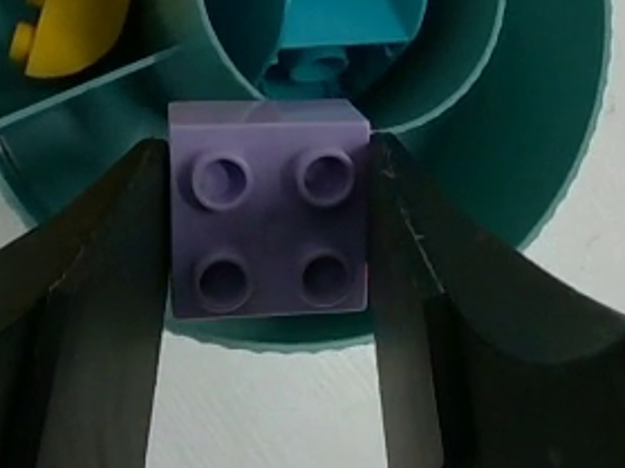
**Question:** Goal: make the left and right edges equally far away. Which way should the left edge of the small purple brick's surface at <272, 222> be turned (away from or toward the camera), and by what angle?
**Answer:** turn it away from the camera by 7 degrees

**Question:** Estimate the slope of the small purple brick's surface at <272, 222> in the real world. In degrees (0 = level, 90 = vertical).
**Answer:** 13 degrees

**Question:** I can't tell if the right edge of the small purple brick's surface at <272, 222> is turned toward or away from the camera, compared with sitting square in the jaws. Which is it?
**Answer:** away

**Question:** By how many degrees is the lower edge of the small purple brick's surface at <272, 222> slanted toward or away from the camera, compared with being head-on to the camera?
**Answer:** away by 14 degrees

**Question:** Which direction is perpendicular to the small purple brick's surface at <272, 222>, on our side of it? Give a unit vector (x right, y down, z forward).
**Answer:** [0.16, 0.25, -0.96]

